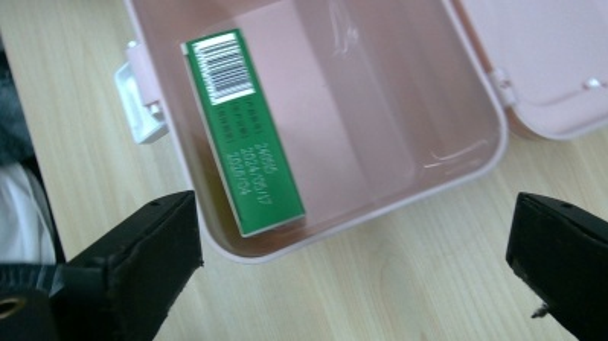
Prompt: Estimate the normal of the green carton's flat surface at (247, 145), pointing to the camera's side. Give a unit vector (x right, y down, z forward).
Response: [-0.03, -0.18, -0.98]

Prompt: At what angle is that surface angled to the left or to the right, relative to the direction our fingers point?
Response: 1° right

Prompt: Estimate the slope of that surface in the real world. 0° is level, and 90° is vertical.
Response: 2°

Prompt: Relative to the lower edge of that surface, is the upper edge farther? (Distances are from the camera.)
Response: Yes

